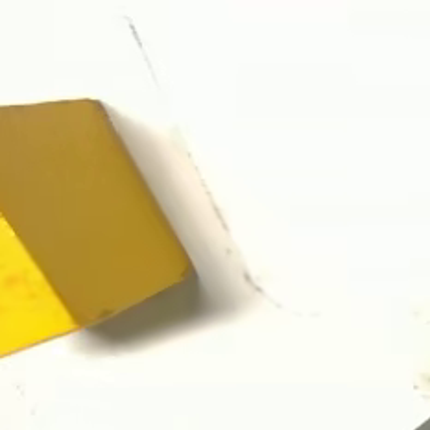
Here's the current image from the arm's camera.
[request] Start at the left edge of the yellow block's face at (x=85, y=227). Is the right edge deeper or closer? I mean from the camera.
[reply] Deeper
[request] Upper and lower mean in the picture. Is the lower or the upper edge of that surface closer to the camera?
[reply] The lower edge
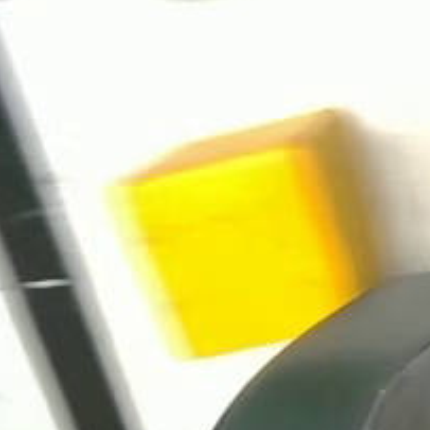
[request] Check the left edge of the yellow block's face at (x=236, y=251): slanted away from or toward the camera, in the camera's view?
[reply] Away from the camera
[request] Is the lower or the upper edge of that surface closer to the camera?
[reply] The upper edge
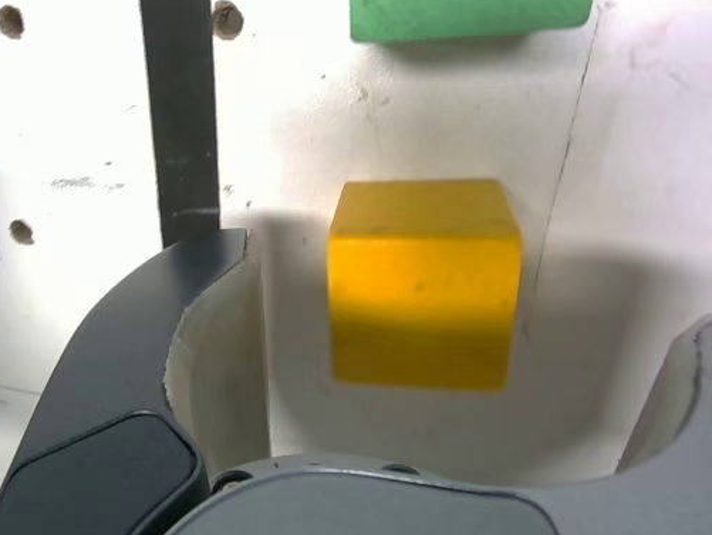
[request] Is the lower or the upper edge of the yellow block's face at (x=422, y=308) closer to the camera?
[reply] The upper edge
